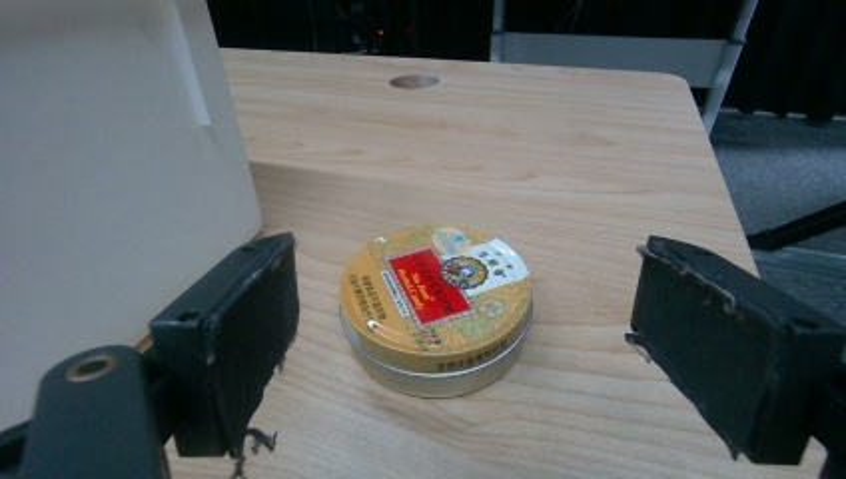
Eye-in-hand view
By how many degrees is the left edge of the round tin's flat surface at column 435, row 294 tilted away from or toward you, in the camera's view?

Away by 1 degree.

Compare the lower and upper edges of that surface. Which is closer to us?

Lower.

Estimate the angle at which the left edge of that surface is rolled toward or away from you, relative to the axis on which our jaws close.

Away by 2 degrees.

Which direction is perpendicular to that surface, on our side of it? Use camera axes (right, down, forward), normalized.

x=-0.03, y=-0.80, z=-0.60

